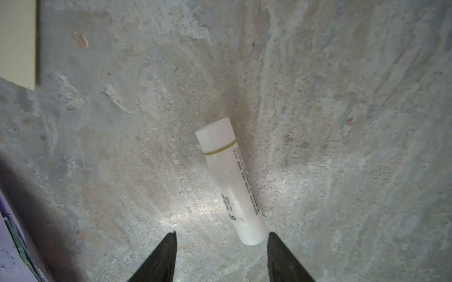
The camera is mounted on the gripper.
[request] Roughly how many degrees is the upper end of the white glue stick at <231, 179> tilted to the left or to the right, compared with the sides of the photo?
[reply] left by 20 degrees
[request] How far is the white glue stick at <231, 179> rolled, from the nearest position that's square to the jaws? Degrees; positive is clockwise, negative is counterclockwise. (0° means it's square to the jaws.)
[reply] -22
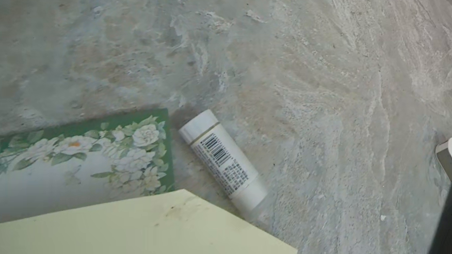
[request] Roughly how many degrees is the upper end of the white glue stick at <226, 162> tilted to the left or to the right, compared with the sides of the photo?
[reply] left by 35 degrees
